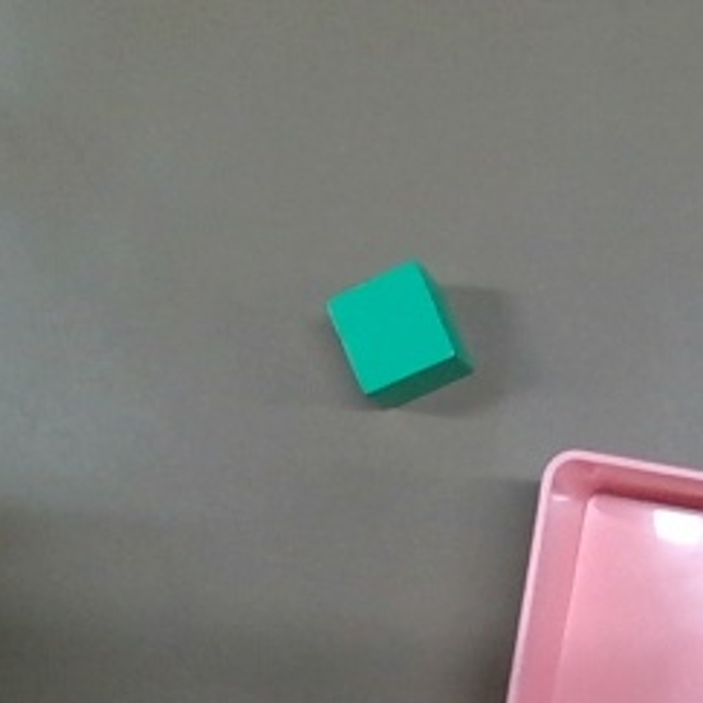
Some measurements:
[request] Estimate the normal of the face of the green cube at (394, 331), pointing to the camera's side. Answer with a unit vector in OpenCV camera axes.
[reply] (-0.34, -0.12, -0.93)
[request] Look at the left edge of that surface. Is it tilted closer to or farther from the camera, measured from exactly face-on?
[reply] Farther.
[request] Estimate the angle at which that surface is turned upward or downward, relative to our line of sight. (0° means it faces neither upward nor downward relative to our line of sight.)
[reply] Up by 8 degrees.
